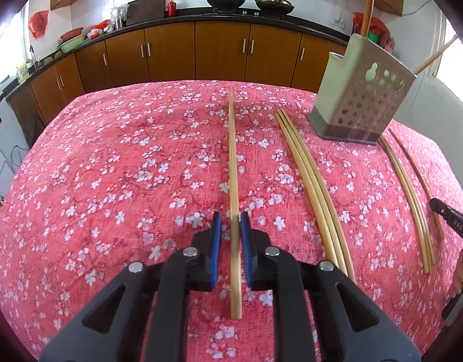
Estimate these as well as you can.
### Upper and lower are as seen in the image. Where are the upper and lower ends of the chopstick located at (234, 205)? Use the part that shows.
(230, 91) and (236, 319)

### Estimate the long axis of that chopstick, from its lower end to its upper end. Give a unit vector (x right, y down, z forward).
[-0.01, -0.81, 0.59]

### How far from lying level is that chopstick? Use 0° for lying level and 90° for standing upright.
0 degrees.

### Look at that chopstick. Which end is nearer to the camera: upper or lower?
The lower end.

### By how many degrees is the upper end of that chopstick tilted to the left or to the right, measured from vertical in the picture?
1 degree to the left.

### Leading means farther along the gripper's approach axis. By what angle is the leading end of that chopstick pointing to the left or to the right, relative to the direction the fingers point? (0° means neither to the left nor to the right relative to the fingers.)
1 degree to the left.

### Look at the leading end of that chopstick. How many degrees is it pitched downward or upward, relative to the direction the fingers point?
36 degrees upward.

